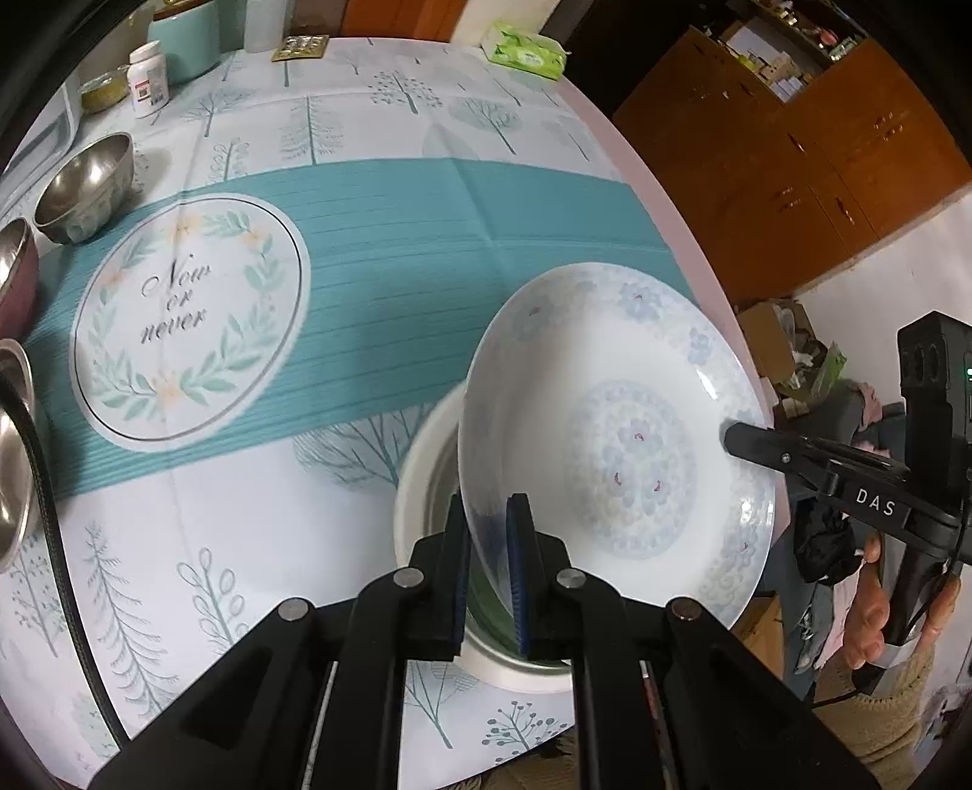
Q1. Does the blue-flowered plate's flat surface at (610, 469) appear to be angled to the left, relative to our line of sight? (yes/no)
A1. No.

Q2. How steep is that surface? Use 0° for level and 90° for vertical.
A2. 6 degrees.

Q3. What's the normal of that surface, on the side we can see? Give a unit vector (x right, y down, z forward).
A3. [0.30, -0.23, -0.93]

